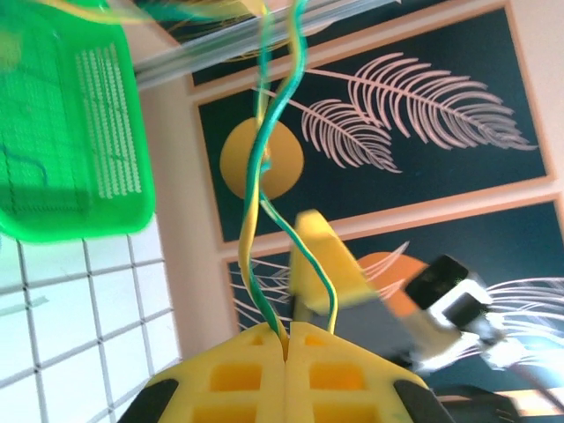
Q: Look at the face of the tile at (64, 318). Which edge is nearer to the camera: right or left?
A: the left edge
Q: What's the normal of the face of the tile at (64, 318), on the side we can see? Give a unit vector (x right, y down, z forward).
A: x=0.95, y=-0.20, z=-0.25
